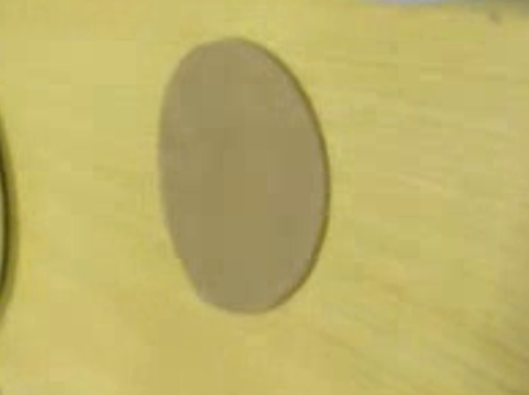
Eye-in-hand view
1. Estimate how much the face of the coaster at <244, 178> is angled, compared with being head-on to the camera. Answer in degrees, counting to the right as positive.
-57
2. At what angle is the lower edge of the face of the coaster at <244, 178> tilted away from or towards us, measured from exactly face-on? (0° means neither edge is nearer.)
3 degrees away.
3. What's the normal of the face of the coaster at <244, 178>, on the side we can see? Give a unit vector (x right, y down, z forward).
[-0.82, 0.03, -0.57]
